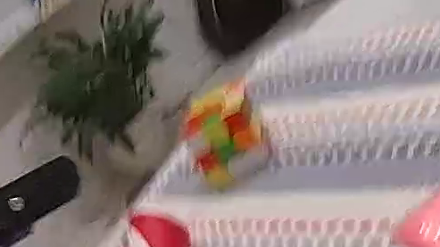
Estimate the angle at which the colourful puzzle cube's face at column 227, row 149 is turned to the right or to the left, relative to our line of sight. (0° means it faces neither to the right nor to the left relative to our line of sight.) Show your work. Normal (right, down, forward): (-0.10, 0.39, -0.91)
Result: left by 5°
